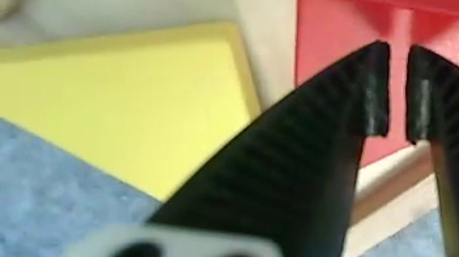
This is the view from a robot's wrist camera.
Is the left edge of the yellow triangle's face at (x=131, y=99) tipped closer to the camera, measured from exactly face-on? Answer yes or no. No.
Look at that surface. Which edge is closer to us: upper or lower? Upper.
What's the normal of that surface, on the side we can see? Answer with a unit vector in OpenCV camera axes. x=-0.30, y=0.70, z=-0.65
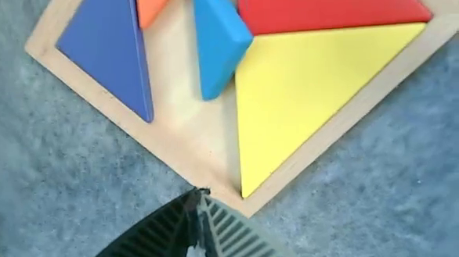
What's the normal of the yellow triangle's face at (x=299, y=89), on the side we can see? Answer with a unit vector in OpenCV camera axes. x=-0.04, y=0.33, z=-0.94
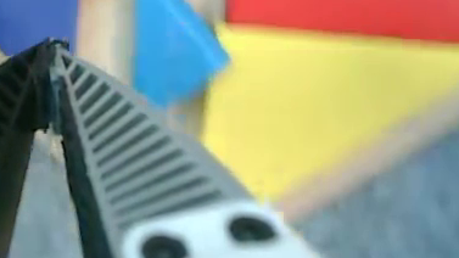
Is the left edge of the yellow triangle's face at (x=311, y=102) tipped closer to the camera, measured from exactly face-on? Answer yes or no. Yes.
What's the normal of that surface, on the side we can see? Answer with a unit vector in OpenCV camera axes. x=0.13, y=0.49, z=-0.86
